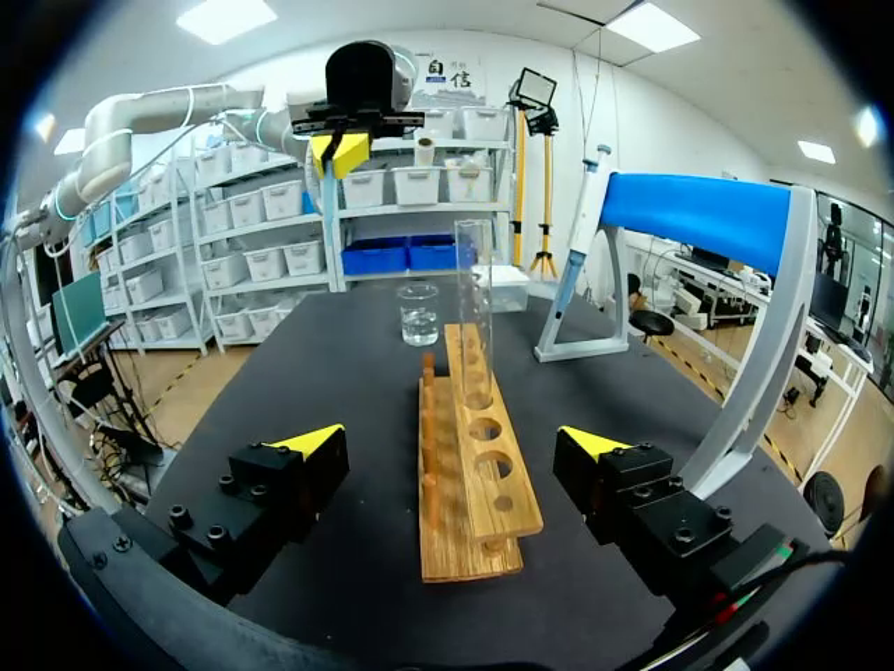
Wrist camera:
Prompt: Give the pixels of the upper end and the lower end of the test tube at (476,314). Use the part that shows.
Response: (474,219) and (476,408)

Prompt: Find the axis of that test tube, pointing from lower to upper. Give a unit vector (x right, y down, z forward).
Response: (-0.04, -0.92, -0.38)

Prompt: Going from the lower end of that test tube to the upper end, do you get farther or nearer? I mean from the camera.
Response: Nearer.

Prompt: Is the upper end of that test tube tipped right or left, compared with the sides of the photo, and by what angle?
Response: 0 deg.

